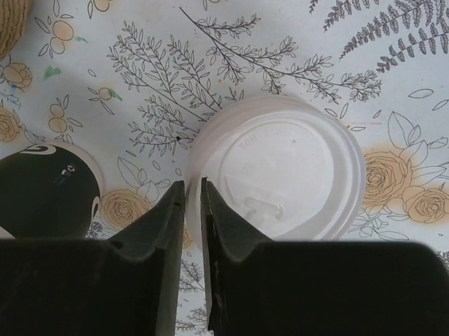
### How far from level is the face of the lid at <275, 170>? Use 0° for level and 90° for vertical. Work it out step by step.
Normal (right, down, forward): x=0.15, y=0.44, z=-0.89
Up: x=-0.03, y=0.46, z=-0.89
Result: 11 degrees

